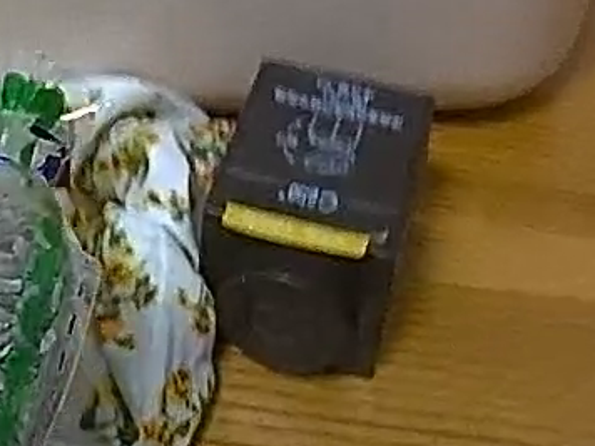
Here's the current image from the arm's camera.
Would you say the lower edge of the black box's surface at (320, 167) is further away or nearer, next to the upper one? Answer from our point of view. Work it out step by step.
Normal (right, down, forward): x=0.07, y=-0.68, z=-0.73
Result: Nearer.
